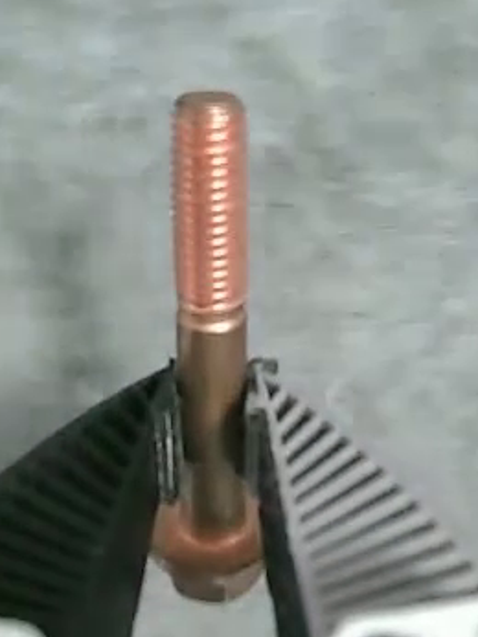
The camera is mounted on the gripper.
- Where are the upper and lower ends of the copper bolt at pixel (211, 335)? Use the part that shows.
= (209, 92) and (213, 599)
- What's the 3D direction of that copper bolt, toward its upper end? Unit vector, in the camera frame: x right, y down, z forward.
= (0.01, -0.86, -0.51)
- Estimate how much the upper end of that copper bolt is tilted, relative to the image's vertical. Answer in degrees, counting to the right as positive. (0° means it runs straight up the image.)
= 0
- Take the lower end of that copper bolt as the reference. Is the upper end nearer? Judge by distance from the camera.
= Yes.
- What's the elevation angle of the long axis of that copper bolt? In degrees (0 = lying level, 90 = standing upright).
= 1 degree.
